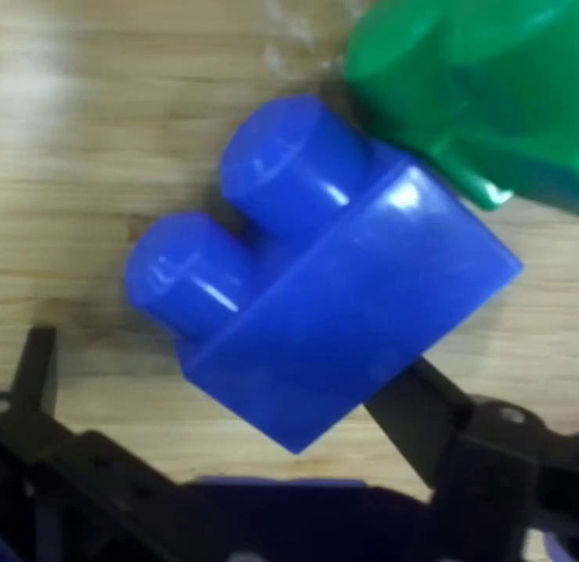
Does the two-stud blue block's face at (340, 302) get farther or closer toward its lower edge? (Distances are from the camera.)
Farther.
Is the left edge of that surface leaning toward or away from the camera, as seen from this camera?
Toward the camera.
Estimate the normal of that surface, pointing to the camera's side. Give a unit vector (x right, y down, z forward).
[0.24, 0.43, -0.87]
